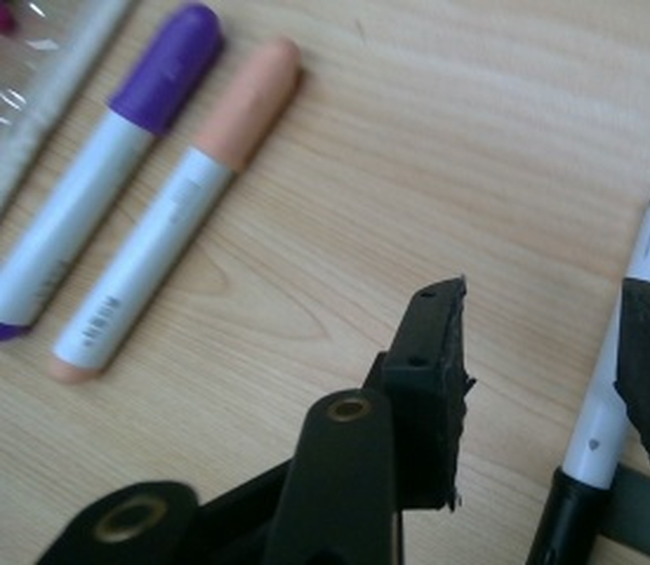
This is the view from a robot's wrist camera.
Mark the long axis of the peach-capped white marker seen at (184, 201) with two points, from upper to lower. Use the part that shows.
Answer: (292, 42) and (62, 381)
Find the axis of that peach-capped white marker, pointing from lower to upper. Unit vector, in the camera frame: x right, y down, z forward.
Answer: x=0.53, y=-0.84, z=-0.13
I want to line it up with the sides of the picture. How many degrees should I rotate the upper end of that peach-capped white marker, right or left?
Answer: turn it 34 degrees left
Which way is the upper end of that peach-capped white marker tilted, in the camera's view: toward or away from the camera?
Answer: toward
